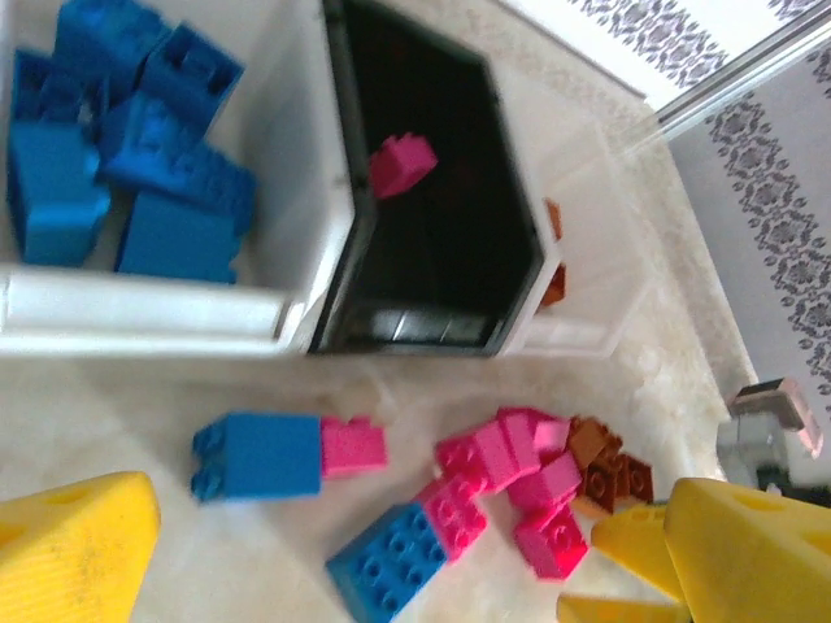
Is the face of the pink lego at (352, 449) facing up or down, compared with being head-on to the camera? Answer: up
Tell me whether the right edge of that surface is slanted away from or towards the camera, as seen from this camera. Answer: away from the camera
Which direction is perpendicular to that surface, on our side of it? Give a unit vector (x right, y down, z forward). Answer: [0.59, -0.34, -0.73]
